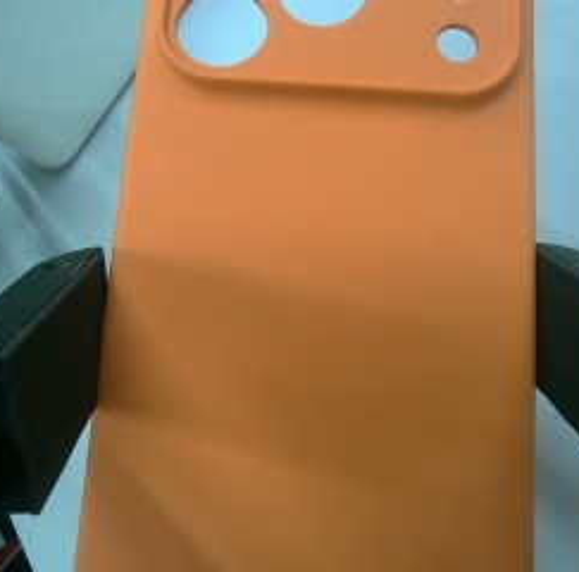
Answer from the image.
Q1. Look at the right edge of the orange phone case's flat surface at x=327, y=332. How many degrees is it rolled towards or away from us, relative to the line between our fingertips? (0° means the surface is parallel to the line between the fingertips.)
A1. towards us by 2°

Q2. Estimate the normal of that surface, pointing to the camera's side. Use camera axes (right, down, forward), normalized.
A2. x=-0.01, y=-0.10, z=-1.00

